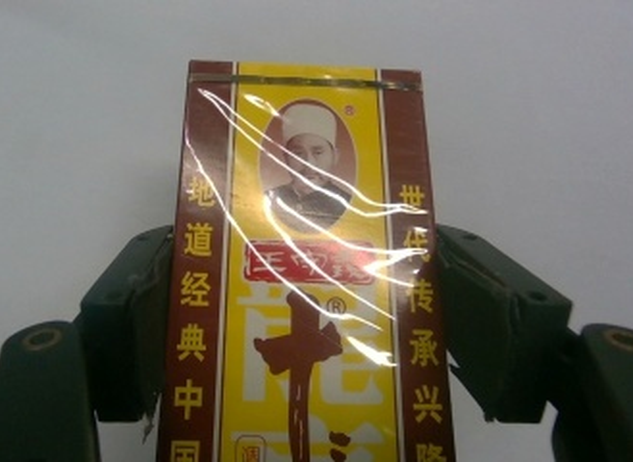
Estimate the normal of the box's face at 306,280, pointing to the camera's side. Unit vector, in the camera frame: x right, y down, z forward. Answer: x=0.14, y=-0.26, z=-0.96
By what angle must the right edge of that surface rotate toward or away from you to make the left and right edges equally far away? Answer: turn it 7 degrees toward me
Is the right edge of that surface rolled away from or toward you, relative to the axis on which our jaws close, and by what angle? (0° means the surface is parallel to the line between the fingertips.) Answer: 1 degree away
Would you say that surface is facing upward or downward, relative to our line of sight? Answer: up
